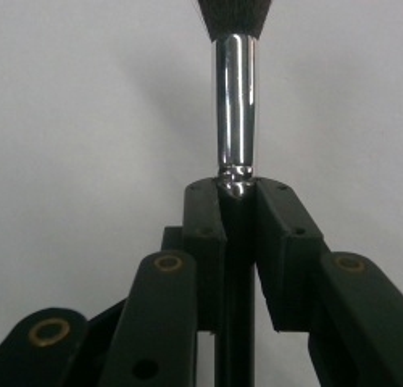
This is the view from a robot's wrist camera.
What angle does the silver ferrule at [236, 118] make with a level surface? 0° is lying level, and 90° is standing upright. 22°
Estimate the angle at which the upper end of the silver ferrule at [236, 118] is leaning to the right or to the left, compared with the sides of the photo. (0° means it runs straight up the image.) 1° left
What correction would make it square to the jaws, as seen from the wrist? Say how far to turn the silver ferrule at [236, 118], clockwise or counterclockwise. Turn it 2° CW
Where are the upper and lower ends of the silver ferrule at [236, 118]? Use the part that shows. [234, 34] and [238, 195]
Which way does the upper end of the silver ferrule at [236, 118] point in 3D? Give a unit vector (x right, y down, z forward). x=-0.03, y=-0.99, z=-0.11
